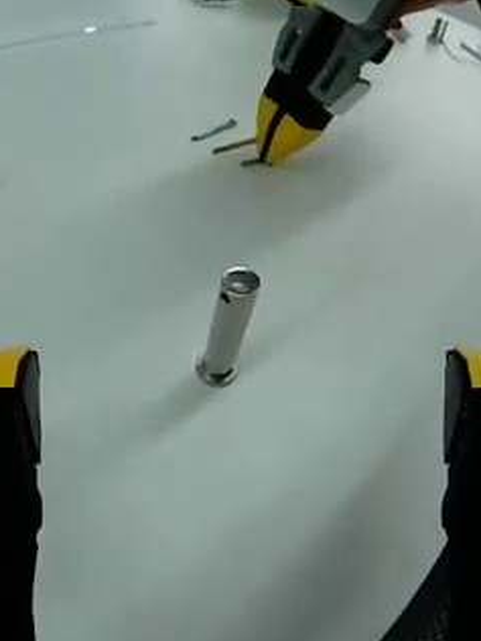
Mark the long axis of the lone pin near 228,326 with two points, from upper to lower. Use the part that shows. 245,267 and 210,384
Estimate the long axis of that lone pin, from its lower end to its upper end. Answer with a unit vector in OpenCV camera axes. [0.19, -0.60, -0.78]
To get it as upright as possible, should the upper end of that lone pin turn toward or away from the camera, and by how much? turn it toward the camera by 1°
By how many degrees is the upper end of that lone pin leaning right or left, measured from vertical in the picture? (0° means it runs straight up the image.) right by 16°
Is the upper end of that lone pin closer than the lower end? yes
